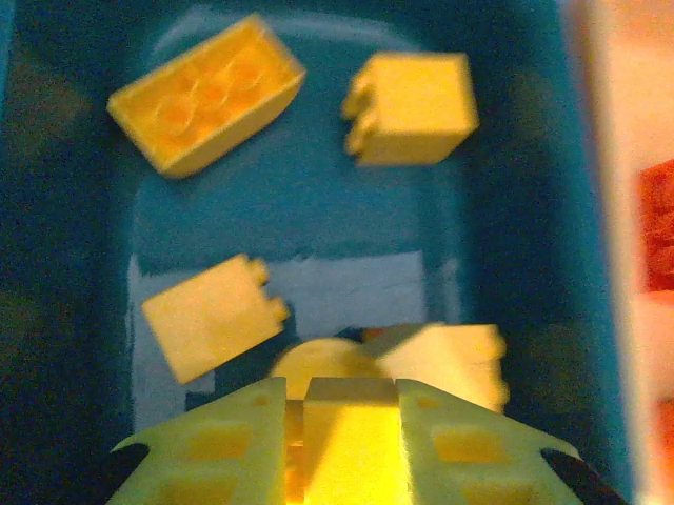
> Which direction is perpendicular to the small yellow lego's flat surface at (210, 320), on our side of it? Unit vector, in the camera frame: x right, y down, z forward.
(0.20, -0.19, -0.96)
